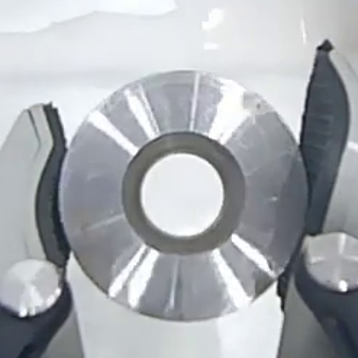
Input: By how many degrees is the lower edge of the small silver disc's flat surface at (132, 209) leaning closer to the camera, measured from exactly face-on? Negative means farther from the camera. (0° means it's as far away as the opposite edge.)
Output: 6
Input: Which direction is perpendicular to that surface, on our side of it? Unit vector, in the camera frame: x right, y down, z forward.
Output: [0.03, -0.14, -0.99]
